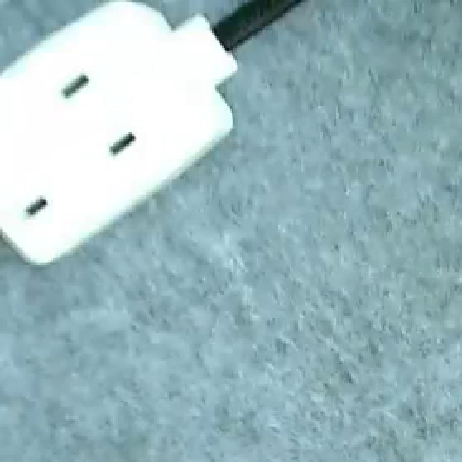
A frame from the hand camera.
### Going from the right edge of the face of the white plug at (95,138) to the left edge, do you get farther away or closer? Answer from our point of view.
farther away

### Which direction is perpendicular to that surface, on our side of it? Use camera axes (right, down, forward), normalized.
x=-0.18, y=0.13, z=-0.97

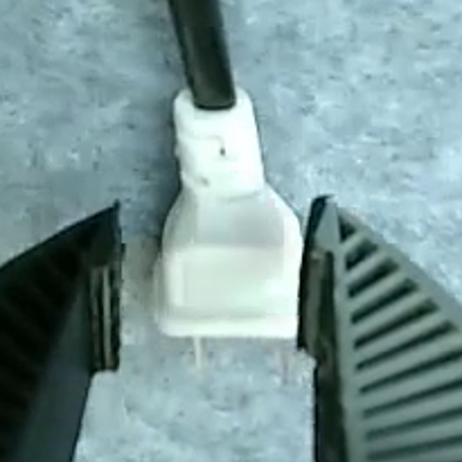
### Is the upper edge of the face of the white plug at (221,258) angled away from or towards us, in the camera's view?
towards us

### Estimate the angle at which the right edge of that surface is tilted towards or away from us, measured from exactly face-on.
away from us by 1°

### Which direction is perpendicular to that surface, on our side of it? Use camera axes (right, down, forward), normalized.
x=0.02, y=0.64, z=-0.76

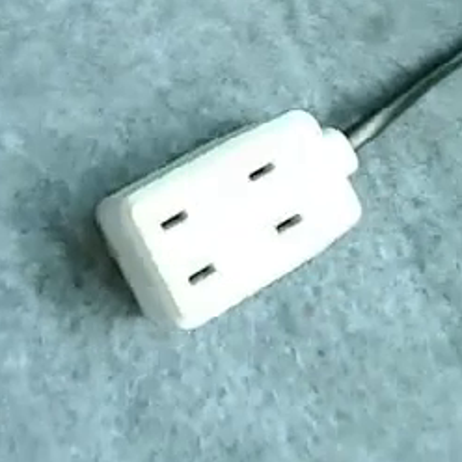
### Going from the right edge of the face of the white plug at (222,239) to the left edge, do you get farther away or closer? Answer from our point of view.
closer

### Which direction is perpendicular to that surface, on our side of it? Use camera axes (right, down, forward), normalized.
x=0.45, y=-0.11, z=-0.89

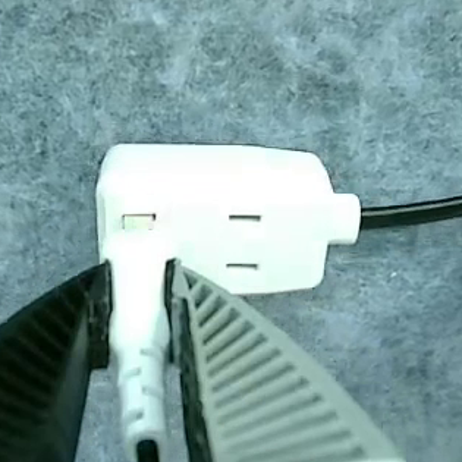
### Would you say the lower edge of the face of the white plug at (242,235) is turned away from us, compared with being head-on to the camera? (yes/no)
yes

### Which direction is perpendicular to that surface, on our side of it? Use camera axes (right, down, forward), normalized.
x=0.15, y=0.44, z=-0.89

